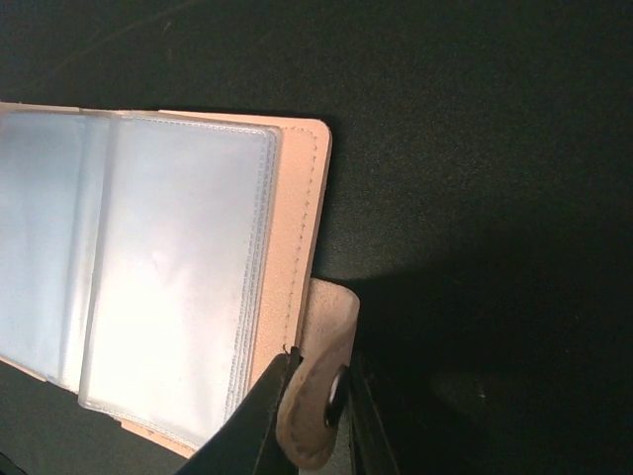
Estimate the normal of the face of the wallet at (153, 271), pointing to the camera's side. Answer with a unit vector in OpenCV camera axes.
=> [-0.41, 0.00, -0.91]
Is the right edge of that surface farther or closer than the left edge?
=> closer
